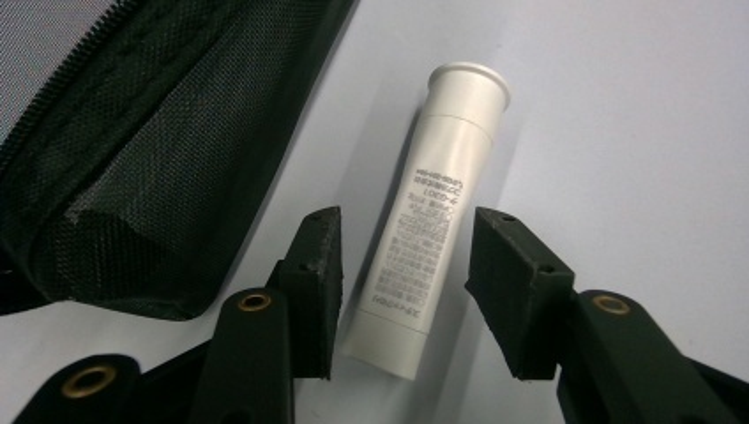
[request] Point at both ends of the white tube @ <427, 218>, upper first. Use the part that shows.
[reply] <475, 64> and <378, 369>
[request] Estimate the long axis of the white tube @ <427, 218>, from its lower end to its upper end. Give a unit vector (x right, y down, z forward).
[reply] [0.33, -0.91, 0.26]
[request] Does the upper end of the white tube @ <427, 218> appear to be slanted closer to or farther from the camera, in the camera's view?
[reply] farther
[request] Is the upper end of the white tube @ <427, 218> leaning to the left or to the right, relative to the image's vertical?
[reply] right
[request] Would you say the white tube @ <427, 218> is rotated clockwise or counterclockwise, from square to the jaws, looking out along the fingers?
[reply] CW
